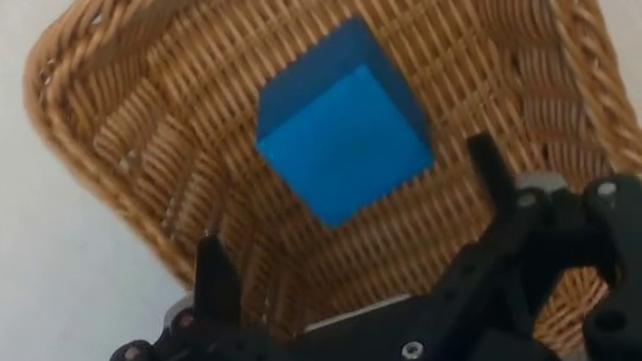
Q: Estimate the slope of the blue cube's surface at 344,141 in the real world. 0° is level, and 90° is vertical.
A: 3°.
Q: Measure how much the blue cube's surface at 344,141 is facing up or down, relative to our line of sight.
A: Down by 31°.
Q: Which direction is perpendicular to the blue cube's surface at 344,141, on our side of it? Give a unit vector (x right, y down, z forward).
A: x=-0.02, y=0.56, z=-0.83
